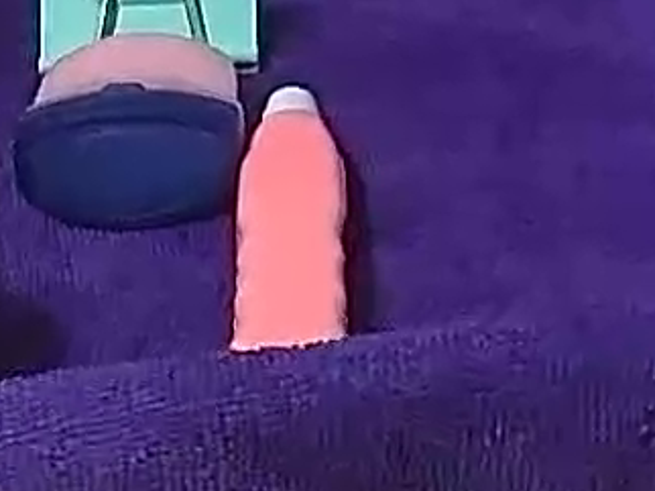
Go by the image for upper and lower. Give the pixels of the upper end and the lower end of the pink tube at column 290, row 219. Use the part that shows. column 297, row 86 and column 283, row 352
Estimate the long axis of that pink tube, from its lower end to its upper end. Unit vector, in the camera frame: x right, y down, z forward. x=0.01, y=-0.59, z=0.81
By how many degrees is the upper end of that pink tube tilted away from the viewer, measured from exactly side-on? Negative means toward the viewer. 56
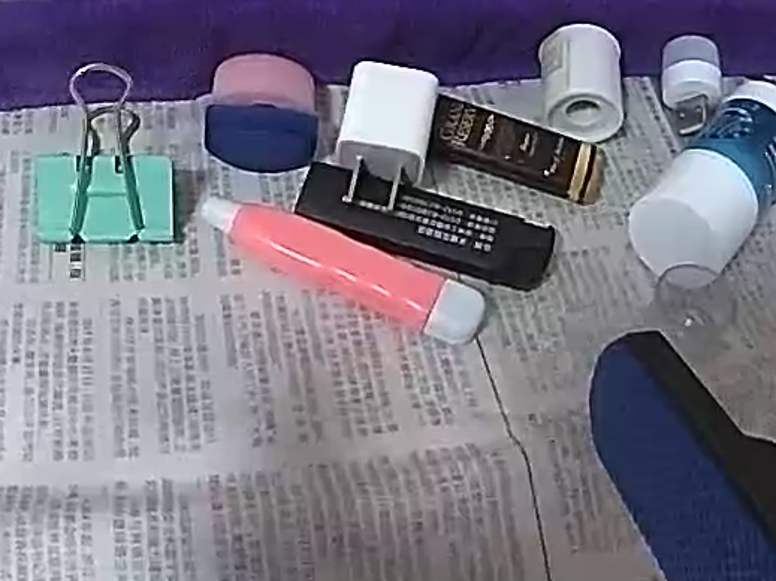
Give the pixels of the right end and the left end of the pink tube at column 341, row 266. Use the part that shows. column 481, row 326 and column 201, row 205
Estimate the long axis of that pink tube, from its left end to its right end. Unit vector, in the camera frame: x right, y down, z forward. x=0.91, y=0.40, z=-0.09
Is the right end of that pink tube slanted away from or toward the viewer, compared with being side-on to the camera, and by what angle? Toward by 9°
